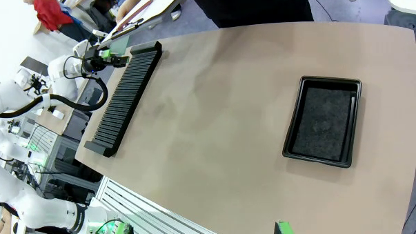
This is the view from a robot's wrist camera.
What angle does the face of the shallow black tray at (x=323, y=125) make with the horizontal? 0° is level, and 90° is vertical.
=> 2°
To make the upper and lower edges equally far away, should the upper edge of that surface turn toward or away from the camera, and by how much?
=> turn it 25° toward the camera
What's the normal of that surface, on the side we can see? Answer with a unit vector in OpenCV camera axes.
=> (-0.50, -0.44, -0.75)
